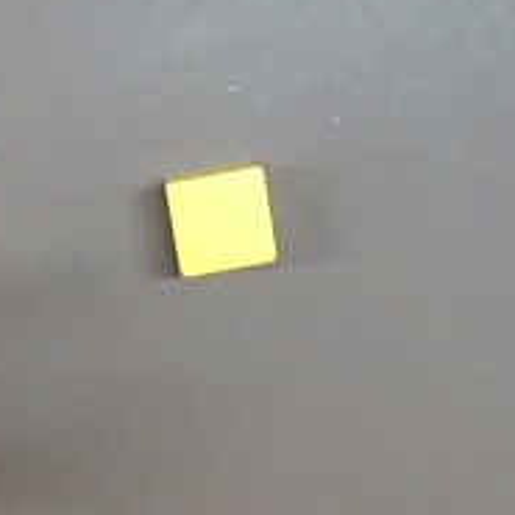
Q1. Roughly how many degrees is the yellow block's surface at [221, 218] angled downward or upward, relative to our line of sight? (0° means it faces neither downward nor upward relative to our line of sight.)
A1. Downward by 6°.

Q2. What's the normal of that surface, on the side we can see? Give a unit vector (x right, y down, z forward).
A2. x=0.03, y=0.14, z=-0.99

